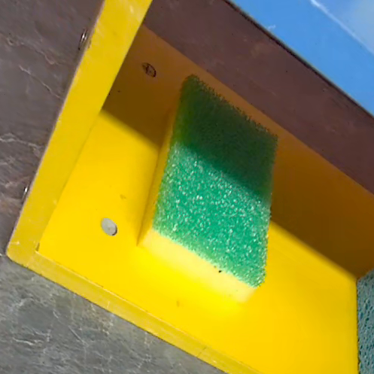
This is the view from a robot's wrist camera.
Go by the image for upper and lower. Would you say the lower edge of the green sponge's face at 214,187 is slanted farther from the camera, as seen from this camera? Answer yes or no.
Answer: no
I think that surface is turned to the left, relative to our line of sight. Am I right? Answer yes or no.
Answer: no
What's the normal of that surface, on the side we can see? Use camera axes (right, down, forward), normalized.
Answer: [0.53, -0.62, -0.57]
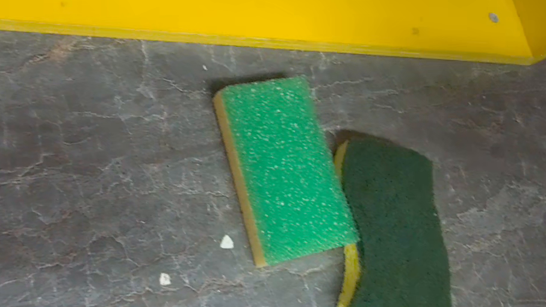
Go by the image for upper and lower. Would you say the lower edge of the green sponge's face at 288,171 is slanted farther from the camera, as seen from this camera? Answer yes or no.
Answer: no
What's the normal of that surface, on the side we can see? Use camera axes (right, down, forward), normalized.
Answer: [0.46, -0.30, -0.83]
